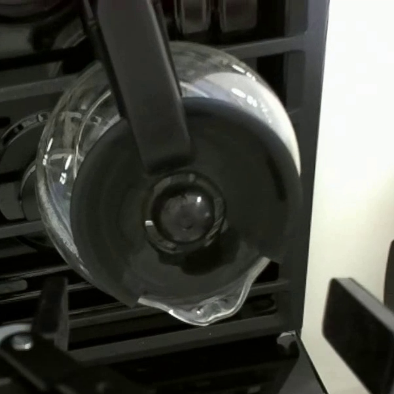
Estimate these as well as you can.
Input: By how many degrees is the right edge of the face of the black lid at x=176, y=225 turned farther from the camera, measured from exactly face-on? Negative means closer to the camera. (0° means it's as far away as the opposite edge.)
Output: 11
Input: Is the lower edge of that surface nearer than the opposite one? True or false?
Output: False.
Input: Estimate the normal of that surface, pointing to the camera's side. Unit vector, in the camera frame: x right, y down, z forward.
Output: [0.22, 0.32, -0.92]
